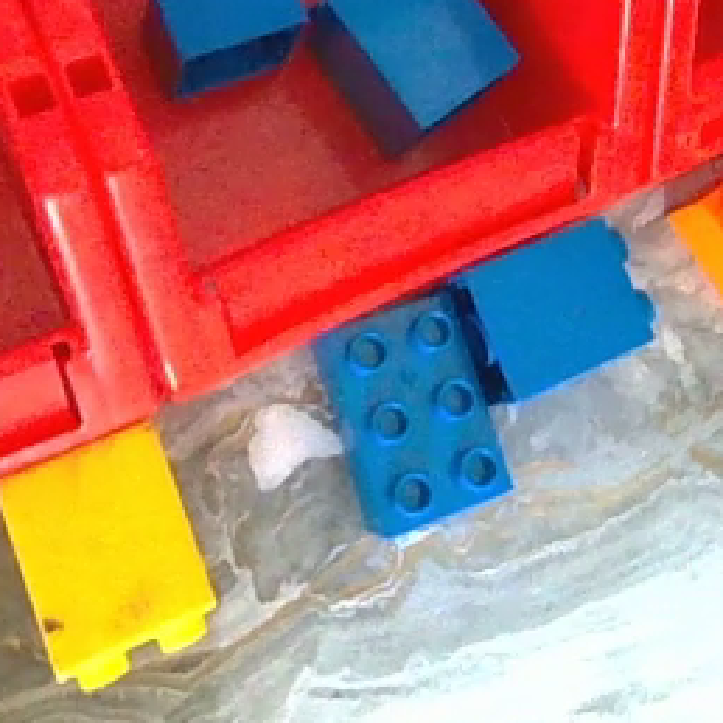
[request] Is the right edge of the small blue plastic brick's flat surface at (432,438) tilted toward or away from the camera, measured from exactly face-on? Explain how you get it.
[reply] Normal (right, down, forward): x=0.19, y=-0.06, z=-0.98
Result: away
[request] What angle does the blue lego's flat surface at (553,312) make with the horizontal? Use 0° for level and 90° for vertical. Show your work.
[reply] Normal (right, down, forward): x=0.22, y=-0.09, z=-0.97
Up: x=0.24, y=-0.07, z=-0.97
Result: 2 degrees
